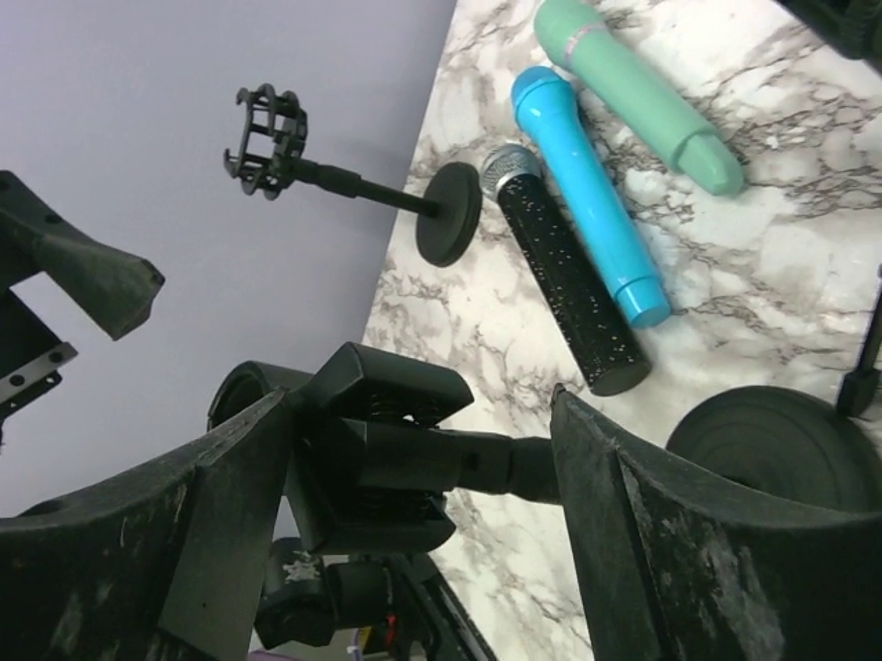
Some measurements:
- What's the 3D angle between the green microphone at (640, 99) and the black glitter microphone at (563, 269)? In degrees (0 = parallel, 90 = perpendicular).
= 3 deg.
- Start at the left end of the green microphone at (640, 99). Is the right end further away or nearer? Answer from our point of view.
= Nearer.
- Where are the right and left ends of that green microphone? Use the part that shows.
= (737, 191) and (541, 5)
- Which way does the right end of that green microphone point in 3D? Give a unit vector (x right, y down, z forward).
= (0.31, 0.75, -0.59)
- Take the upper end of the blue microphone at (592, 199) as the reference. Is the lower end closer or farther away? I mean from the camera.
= Closer.
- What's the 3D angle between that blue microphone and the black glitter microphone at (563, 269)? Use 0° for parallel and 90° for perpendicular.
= 7 deg.
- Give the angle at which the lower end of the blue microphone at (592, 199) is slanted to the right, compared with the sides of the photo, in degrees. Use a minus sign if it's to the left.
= 26
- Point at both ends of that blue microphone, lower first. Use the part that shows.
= (654, 325) and (527, 68)
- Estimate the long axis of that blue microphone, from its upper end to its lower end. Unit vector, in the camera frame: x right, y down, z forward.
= (0.22, 0.84, -0.49)
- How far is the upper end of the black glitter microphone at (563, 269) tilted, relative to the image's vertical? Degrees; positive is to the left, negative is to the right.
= 28
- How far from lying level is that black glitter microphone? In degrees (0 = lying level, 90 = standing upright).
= 2 deg.
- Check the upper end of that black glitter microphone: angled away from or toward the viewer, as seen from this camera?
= Away.
